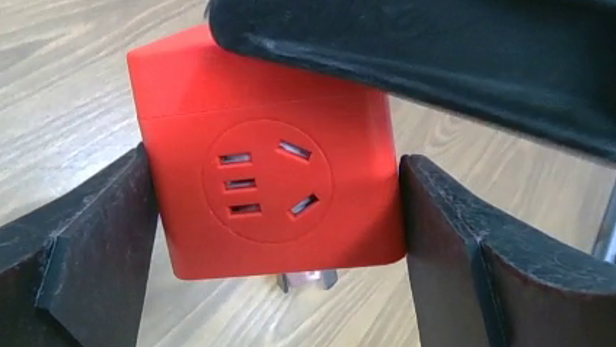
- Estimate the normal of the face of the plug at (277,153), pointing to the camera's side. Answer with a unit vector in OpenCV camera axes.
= [-0.09, 0.30, -0.95]
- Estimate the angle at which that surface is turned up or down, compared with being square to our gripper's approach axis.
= 41 deg up
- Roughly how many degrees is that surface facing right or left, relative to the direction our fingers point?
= 7 deg left
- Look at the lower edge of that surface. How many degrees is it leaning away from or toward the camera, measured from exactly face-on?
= 16 deg away from the camera
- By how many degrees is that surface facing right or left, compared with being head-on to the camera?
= 9 deg left
